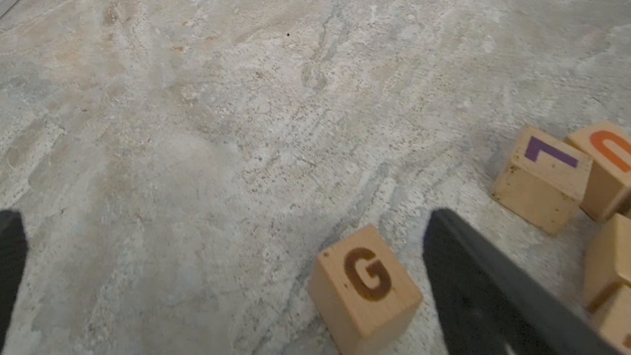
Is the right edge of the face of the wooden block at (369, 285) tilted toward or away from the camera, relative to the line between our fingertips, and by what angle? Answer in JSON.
{"direction": "none", "degrees": 0}

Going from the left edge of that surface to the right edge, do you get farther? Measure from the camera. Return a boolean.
true

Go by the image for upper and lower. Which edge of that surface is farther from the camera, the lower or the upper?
the upper edge

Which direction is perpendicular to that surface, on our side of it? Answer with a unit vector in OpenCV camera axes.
(0.13, -0.54, -0.83)

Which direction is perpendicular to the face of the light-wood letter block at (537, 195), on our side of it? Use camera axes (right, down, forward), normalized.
(-0.56, 0.65, -0.51)

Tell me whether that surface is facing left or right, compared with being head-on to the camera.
left

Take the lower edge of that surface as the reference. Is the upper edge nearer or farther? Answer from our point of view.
nearer

